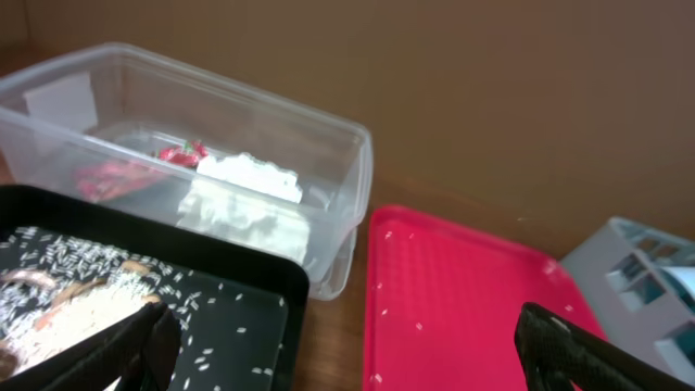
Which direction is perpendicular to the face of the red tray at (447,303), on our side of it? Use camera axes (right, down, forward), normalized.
(0.31, -0.76, -0.57)
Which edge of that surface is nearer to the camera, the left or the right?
The left edge.
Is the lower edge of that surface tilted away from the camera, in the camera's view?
No.
